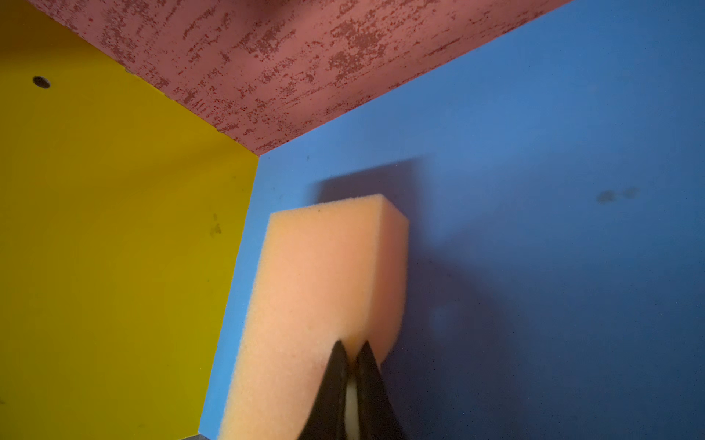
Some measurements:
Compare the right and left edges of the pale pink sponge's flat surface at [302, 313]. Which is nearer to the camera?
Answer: right
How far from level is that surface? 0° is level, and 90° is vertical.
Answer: 1 degree
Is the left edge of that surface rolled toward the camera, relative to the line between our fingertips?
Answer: nope
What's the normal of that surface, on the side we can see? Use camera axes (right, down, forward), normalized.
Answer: x=-0.53, y=-0.34, z=-0.77
